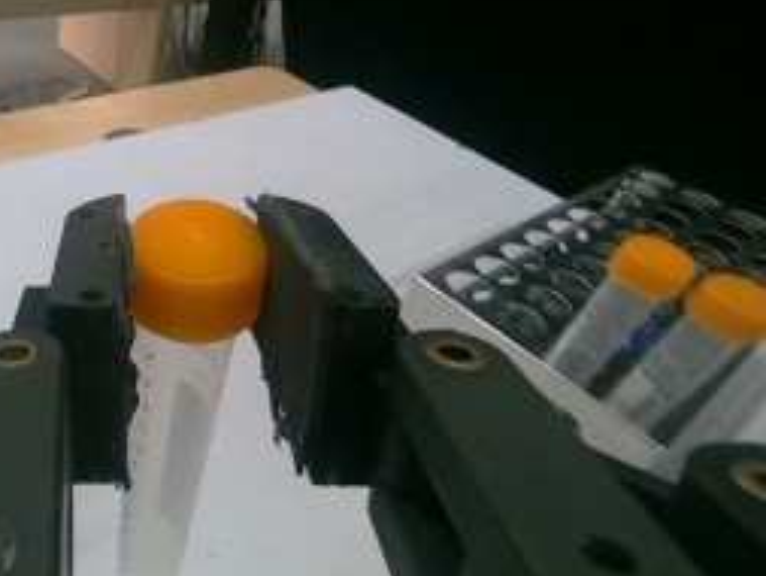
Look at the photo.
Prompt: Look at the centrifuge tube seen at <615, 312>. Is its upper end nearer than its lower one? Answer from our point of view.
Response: Yes.

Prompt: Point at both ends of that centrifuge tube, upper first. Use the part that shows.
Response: <673, 245> and <562, 375>

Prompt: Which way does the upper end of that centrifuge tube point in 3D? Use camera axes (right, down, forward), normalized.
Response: [0.28, -0.67, -0.69]

